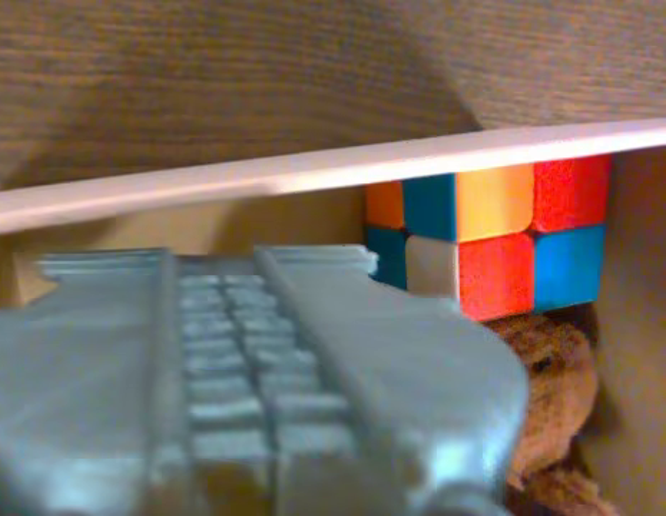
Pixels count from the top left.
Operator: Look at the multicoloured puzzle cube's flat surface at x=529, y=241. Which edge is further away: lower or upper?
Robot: the lower edge
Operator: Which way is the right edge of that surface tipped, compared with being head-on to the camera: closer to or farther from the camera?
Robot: farther from the camera
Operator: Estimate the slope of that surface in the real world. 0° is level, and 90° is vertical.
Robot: 3 degrees
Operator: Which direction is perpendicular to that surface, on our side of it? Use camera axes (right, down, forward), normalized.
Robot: (0.38, 0.22, -0.90)
